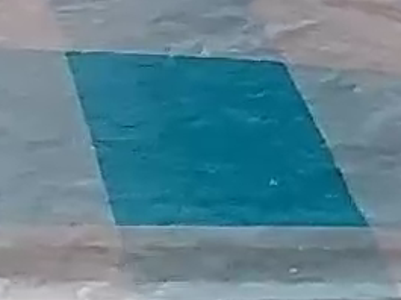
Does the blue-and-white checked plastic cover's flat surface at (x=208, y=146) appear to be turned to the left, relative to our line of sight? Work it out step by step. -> Normal (right, down, forward): [0.26, -0.73, -0.63]
Result: nope
